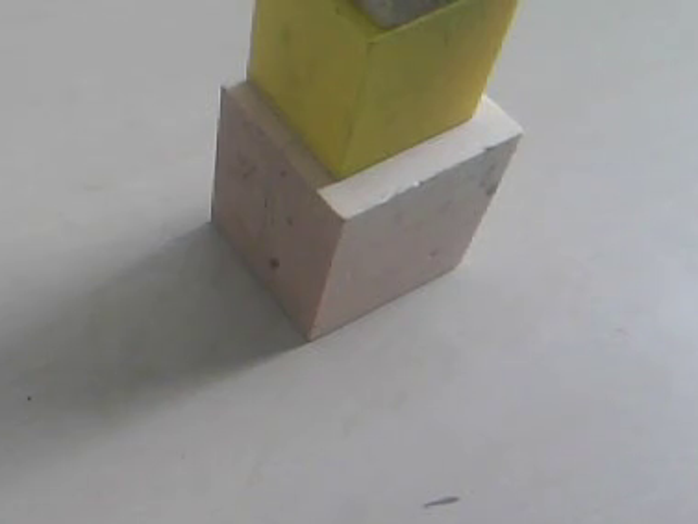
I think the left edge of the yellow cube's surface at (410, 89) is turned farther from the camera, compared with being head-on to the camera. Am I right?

nope

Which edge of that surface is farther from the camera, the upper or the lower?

lower

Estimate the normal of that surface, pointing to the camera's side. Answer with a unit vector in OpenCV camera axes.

(0.57, 0.69, -0.44)

